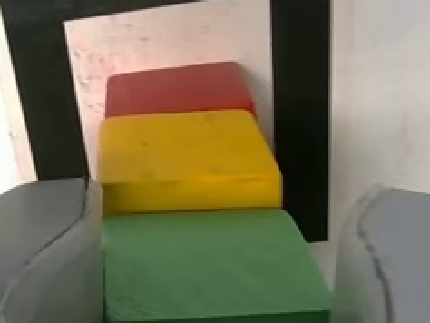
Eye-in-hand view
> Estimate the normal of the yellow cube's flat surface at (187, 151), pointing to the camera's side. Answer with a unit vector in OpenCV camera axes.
[0.01, -0.91, -0.42]
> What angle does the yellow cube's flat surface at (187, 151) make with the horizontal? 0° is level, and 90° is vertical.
89°.
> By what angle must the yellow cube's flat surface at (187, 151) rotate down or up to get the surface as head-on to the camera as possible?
Turn it down by 66°.
